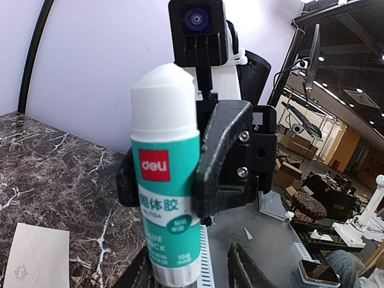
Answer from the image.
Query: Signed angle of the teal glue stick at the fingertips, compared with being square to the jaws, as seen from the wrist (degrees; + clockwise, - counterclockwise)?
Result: -1
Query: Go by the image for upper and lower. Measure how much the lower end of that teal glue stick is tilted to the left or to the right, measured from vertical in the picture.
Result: to the right by 4°
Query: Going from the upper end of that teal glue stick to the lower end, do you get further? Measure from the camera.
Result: yep
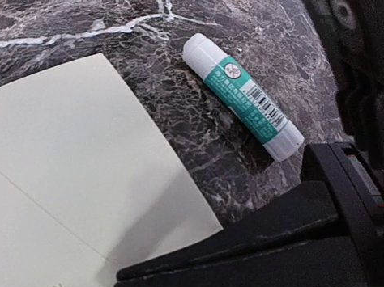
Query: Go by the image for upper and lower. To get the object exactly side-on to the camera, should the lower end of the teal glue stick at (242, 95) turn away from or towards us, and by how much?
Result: 0°
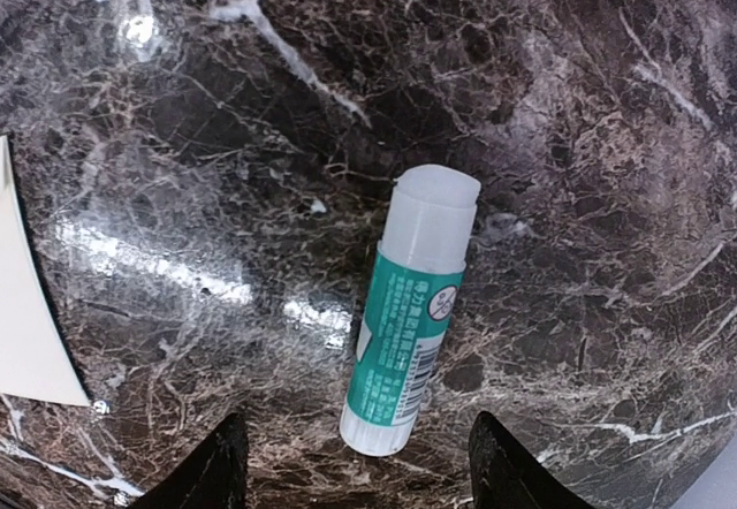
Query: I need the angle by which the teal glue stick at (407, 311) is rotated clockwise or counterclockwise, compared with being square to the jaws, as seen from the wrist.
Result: clockwise by 11°
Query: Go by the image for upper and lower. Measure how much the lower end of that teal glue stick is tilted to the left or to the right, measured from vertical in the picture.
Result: to the left by 15°
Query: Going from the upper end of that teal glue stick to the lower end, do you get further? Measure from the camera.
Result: yep
